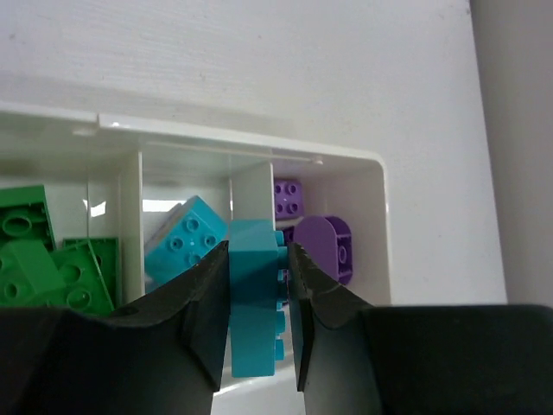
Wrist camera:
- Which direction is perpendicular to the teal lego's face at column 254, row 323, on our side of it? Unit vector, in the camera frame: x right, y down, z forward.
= x=0.13, y=0.29, z=-0.95
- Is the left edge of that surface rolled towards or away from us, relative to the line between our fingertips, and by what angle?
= 8 deg towards
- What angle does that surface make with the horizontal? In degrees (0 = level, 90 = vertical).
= 34 deg
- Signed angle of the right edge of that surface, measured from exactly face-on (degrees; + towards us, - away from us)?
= -5
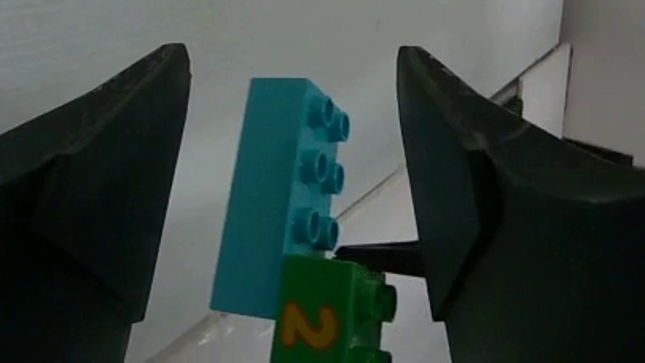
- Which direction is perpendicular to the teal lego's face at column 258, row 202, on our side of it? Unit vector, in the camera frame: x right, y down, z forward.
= x=-0.30, y=-0.20, z=-0.93
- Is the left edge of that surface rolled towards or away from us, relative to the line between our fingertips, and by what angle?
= 17 deg away
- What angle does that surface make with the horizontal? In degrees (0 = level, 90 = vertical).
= 81 deg
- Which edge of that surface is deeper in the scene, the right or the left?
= left
